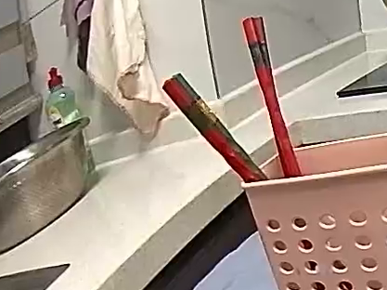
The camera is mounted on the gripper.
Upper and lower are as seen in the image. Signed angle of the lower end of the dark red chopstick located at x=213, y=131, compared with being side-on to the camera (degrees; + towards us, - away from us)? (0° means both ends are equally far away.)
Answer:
-3
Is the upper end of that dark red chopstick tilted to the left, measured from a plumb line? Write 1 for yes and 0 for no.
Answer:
1
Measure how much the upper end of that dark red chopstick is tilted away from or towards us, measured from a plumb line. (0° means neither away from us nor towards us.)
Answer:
6° away from us
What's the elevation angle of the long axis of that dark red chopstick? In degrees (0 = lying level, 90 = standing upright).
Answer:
66°
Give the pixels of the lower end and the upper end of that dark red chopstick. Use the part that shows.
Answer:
x=259, y=184 and x=169, y=77
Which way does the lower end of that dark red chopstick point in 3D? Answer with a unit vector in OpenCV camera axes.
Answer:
[0.69, 0.73, 0.05]
